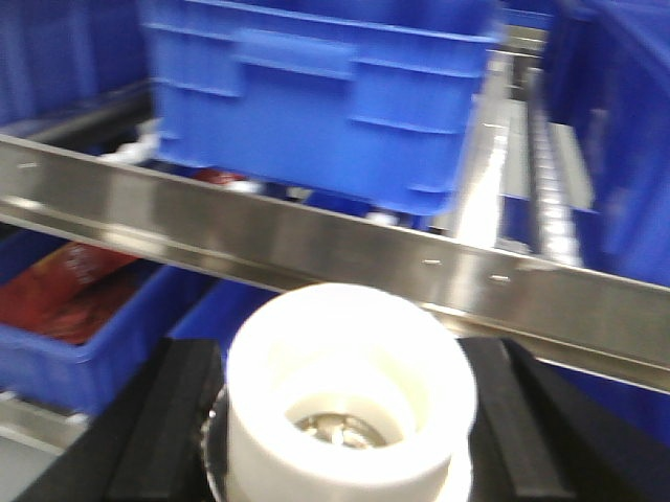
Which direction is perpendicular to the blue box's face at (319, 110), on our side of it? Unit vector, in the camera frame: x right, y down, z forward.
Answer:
x=-0.24, y=0.60, z=-0.76
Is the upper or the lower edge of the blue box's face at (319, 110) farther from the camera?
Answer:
the lower edge
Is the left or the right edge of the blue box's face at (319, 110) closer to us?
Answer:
the right edge
